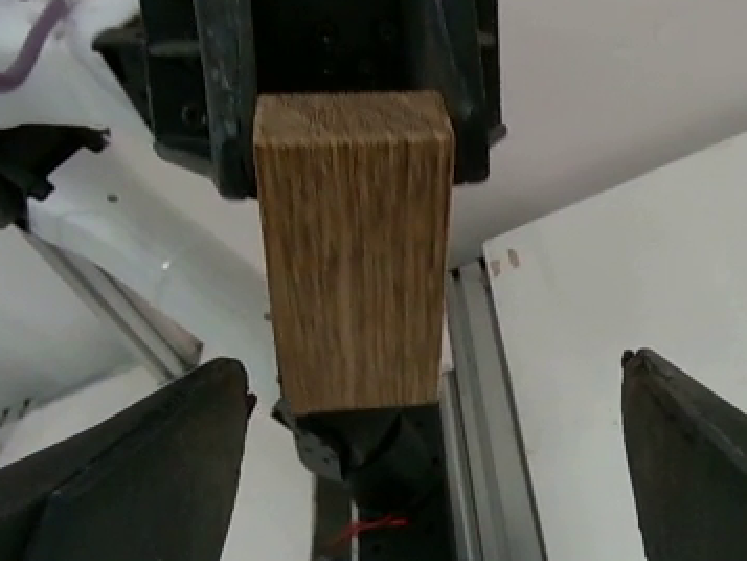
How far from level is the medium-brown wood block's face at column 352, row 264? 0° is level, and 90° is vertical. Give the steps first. Normal (right, down, forward): [0.02, 0.58, -0.81]
Up: [-0.46, -0.72, -0.52]
Result: 90°
